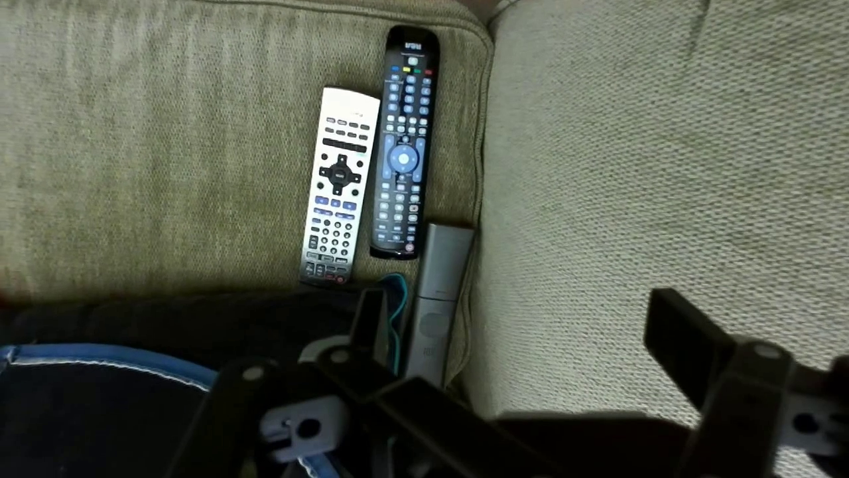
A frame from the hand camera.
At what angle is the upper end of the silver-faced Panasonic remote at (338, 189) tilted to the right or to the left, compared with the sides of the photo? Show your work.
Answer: Ends: upper (350, 90); lower (326, 285)
Result: Right by 7 deg.
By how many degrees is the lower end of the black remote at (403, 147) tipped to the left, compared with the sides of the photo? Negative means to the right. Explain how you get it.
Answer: Ends: lower (394, 258); upper (414, 26)
Result: 5
